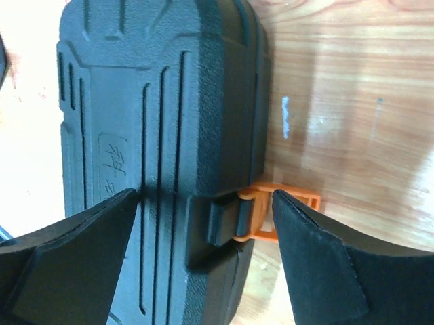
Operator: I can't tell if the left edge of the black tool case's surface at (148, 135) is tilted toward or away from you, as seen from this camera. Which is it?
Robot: away from me
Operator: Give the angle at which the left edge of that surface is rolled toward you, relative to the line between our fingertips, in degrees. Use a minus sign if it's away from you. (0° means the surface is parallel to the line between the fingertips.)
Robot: -33
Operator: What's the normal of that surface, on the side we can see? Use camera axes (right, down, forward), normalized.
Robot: x=-0.54, y=0.15, z=-0.83
